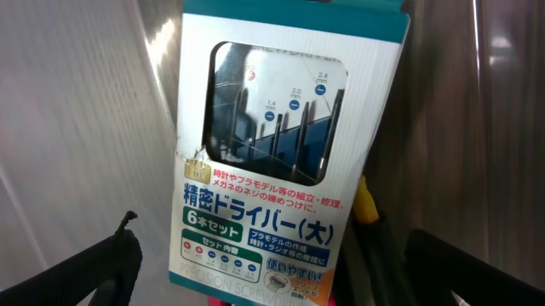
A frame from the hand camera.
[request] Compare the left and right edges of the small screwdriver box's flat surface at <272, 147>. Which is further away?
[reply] Left
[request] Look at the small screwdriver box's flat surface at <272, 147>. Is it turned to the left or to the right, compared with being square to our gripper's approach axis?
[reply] Left
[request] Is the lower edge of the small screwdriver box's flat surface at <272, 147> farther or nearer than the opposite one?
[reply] Farther
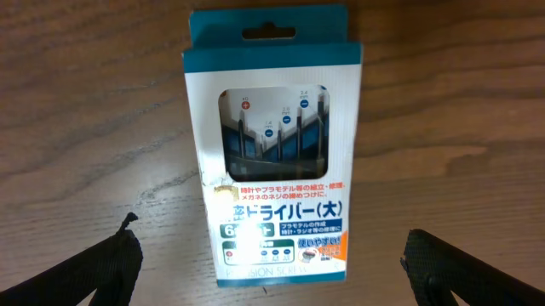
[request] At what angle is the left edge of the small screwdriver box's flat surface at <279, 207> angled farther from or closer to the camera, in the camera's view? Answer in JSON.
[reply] {"direction": "closer", "degrees": 3}
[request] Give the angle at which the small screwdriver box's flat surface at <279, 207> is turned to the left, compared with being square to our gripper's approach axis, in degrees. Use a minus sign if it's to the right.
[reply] -1
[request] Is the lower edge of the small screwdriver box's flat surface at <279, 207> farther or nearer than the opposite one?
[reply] Farther
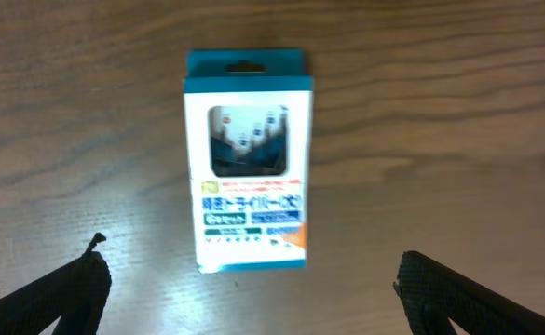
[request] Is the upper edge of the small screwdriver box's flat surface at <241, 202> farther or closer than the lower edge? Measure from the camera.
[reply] Closer
